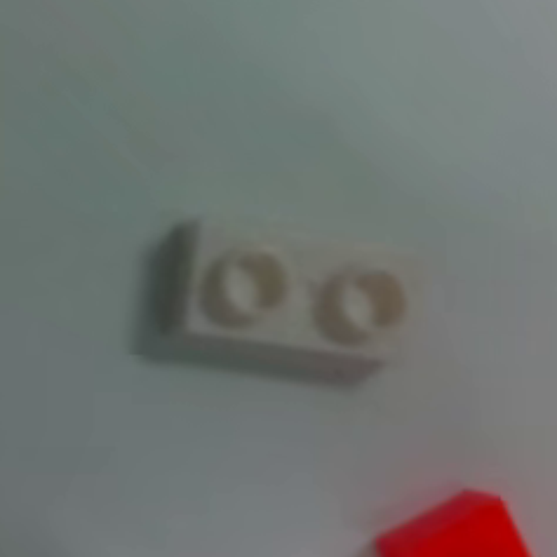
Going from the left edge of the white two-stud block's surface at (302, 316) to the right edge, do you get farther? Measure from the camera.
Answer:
Yes
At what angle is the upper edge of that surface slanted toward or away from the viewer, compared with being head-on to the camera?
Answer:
Away from the viewer by 3°
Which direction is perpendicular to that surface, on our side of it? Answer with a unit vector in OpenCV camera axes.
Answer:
(0.26, -0.07, -0.96)
